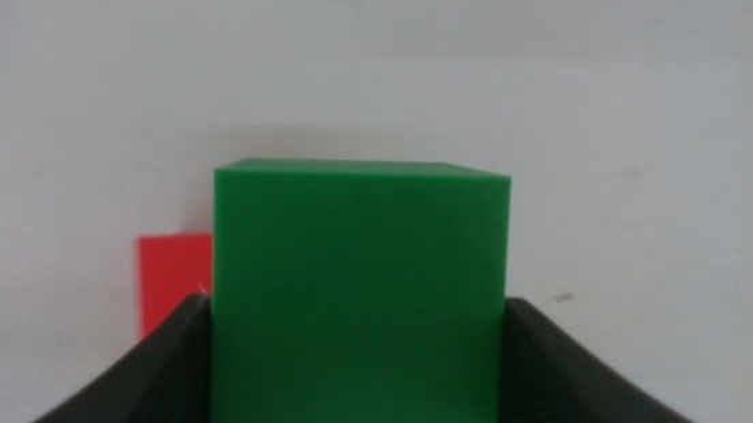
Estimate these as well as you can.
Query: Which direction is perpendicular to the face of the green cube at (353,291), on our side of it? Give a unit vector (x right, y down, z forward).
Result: (0.09, -0.03, -1.00)
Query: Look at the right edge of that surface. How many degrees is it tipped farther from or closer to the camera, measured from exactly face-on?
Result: 3 deg farther from the camera.
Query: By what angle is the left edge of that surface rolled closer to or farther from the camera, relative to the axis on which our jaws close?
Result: 0 deg.
